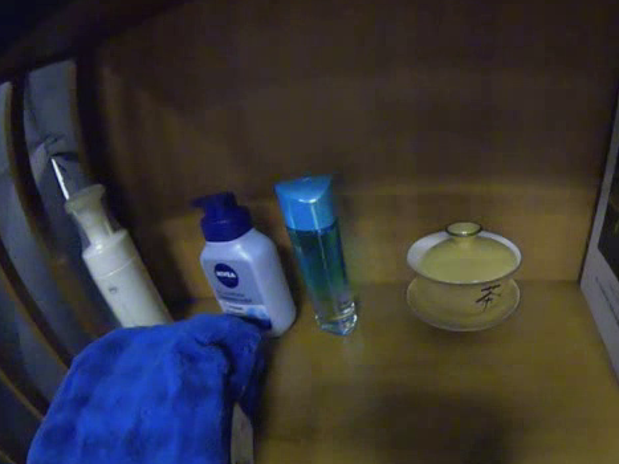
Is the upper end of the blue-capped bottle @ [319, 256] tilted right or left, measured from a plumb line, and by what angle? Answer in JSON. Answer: {"direction": "none", "degrees": 0}
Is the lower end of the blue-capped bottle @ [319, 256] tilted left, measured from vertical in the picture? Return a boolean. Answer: False
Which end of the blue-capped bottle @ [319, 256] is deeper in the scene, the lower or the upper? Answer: Lower
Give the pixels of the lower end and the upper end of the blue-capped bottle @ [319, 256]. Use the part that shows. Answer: [341, 335] and [301, 177]
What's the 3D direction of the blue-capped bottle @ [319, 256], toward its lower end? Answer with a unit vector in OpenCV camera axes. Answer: x=0.21, y=0.84, z=0.50
